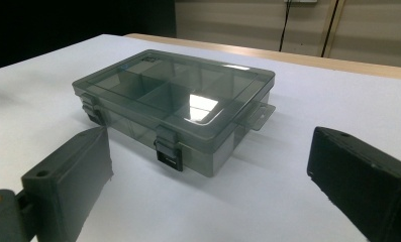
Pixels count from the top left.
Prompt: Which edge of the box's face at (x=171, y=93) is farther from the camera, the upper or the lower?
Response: the upper edge

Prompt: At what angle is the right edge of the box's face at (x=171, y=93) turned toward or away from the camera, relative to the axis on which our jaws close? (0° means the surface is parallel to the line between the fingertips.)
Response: toward the camera by 5 degrees

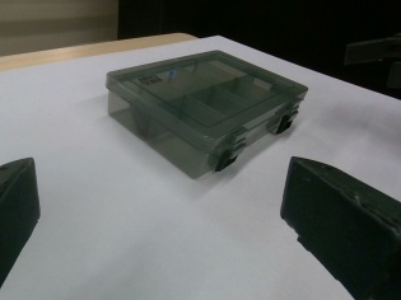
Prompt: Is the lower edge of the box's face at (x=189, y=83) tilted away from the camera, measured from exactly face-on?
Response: no

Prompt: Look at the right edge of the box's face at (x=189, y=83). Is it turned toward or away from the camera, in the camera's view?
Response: away from the camera

